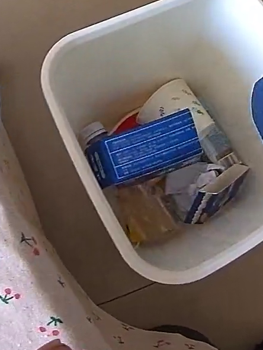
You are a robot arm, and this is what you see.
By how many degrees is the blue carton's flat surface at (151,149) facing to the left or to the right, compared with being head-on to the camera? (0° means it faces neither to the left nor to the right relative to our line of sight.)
3° to the right.
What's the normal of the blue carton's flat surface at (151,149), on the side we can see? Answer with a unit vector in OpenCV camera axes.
x=0.00, y=0.04, z=-1.00
